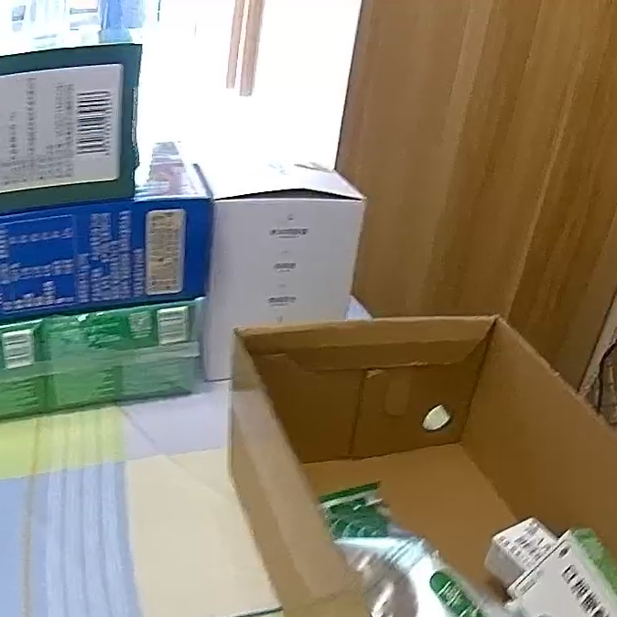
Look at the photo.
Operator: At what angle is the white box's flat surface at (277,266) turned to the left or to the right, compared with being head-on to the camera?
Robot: To the right by 18°.
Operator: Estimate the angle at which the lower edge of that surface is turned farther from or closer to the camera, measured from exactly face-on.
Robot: Farther from the camera by 23°.
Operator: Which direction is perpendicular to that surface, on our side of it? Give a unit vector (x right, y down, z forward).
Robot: [0.33, 0.44, -0.84]
